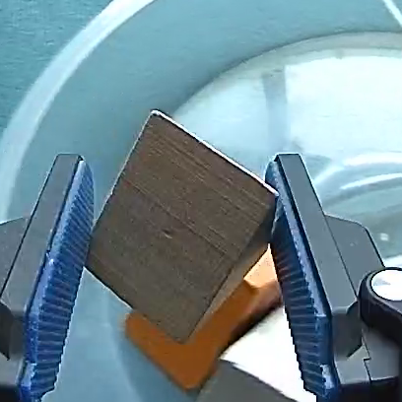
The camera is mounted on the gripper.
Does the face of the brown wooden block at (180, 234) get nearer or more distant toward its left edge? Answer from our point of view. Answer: more distant
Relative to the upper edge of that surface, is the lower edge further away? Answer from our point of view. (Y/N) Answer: Y
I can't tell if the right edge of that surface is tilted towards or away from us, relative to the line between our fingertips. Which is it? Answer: towards us
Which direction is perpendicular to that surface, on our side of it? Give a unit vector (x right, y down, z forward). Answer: [-0.44, 0.23, -0.87]
